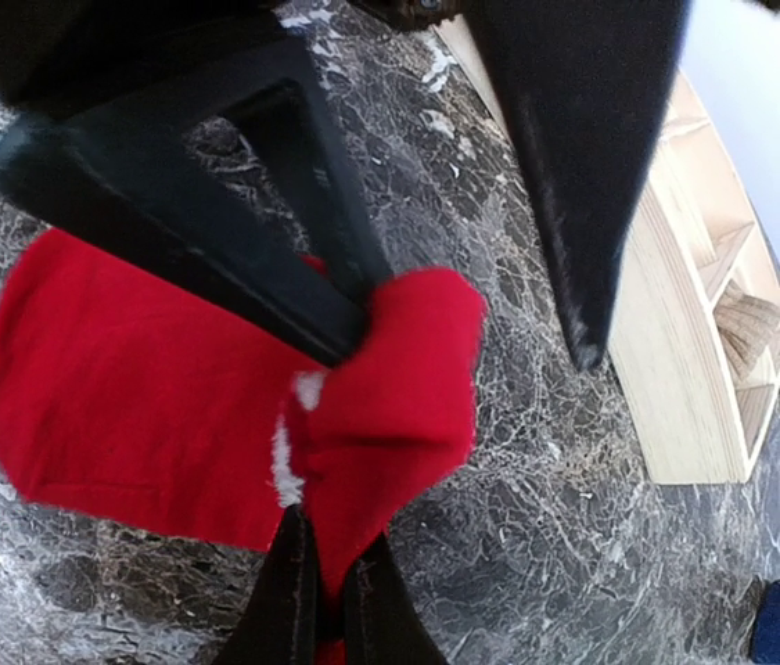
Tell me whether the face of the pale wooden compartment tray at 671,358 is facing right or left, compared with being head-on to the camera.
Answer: Left.
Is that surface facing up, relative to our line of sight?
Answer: Nope.
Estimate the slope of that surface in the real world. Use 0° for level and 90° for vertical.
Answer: 90°.
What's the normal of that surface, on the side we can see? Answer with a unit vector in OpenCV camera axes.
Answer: (-0.75, 0.40, -0.53)
